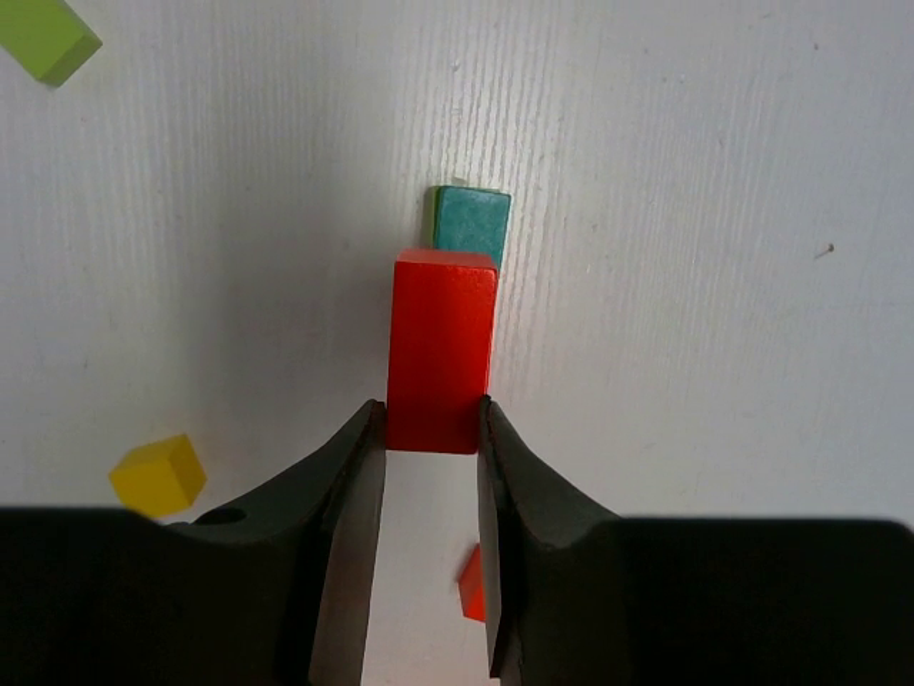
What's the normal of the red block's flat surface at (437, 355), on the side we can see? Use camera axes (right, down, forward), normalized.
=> (0.03, 0.27, -0.96)
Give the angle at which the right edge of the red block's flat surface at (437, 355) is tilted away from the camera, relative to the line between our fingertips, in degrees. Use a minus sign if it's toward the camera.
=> 2
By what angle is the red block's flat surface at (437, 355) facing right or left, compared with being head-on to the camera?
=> 0°.
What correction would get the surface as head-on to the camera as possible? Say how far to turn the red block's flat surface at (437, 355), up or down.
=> Turn it up by 17°.
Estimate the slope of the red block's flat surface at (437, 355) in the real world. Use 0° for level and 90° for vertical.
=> 6°.
